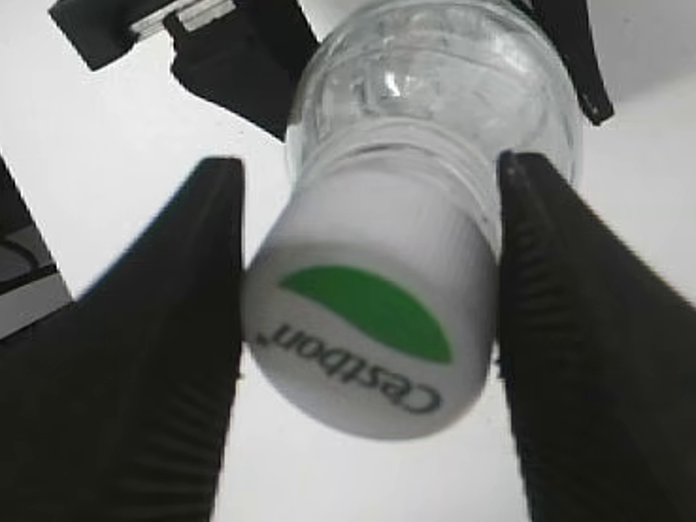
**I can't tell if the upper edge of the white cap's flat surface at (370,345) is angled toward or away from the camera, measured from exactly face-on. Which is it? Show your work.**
Normal (right, down, forward): [-0.26, 0.55, -0.79]
Result: toward

